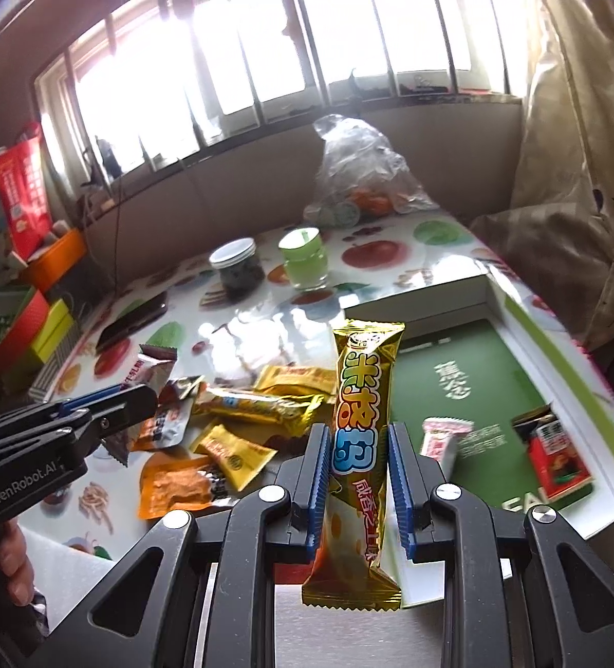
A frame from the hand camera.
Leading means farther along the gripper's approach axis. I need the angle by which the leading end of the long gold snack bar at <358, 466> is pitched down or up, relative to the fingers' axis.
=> Up by 40 deg.
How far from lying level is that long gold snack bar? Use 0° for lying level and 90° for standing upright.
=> 11 deg.
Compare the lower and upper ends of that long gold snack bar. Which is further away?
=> The upper end.
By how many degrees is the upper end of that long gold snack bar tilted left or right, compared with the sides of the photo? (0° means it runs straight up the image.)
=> Right by 5 deg.
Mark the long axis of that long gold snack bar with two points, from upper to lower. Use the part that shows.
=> <370, 321> and <345, 608>
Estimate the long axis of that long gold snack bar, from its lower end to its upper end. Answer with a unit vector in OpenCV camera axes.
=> (0.17, -0.79, 0.59)
